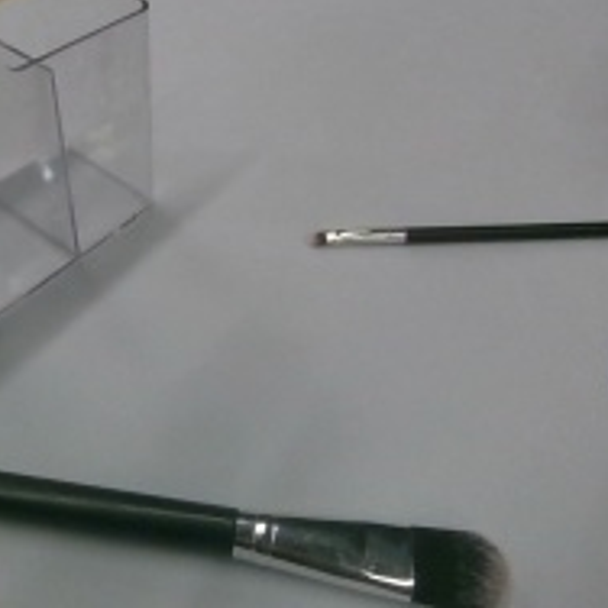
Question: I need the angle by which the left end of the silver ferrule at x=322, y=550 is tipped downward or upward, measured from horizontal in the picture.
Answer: Upward by 9 deg

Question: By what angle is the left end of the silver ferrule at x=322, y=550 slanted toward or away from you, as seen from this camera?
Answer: Toward me by 6 deg

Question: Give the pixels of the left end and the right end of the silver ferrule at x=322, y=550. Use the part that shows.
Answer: x=234, y=537 and x=413, y=564

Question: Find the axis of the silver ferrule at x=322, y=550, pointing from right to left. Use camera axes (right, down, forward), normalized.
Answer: (-0.99, -0.12, -0.05)

